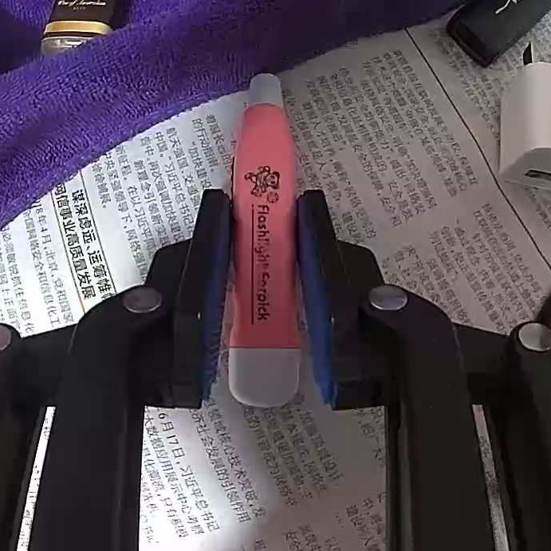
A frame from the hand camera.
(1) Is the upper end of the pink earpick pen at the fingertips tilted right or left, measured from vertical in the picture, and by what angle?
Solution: 1 deg left
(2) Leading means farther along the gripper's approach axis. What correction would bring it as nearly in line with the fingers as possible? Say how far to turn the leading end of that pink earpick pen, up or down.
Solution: Turn it 46 deg down
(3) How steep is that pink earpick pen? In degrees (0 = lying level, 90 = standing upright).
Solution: 4 deg
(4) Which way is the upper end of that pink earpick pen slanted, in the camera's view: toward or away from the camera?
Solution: Away from the camera
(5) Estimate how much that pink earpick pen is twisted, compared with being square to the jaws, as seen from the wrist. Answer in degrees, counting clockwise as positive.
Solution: -1
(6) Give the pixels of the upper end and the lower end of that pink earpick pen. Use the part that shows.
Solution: x=262, y=75 and x=268, y=407
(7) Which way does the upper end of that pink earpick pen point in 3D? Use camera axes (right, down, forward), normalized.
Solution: [-0.02, -0.99, 0.10]
